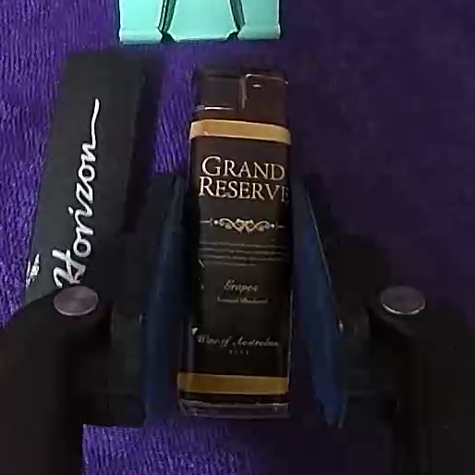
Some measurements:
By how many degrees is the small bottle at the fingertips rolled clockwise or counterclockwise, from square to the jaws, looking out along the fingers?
1° CW
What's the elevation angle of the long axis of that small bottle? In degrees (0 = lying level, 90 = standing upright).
3°
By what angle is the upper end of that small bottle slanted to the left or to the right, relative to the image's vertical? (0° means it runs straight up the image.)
1° right
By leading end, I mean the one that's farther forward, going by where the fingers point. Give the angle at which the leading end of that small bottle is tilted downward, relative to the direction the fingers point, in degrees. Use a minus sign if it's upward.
-49
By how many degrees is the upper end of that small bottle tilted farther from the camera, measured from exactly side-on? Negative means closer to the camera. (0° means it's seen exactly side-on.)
6
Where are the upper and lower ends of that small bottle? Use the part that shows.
(243, 71) and (238, 416)
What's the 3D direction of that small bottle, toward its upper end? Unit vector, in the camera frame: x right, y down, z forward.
(0.01, -0.99, 0.11)
